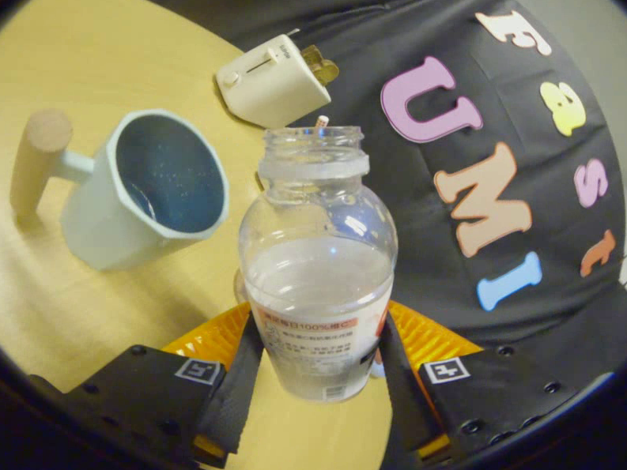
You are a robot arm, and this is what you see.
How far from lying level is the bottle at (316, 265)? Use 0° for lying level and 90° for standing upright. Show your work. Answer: Ends: lower (319, 401); upper (317, 125)
Axis, upper to lower (right, down, forward): x=0.00, y=0.98, z=0.19
Up: x=0.84, y=-0.36, z=-0.41
Result: 25 degrees
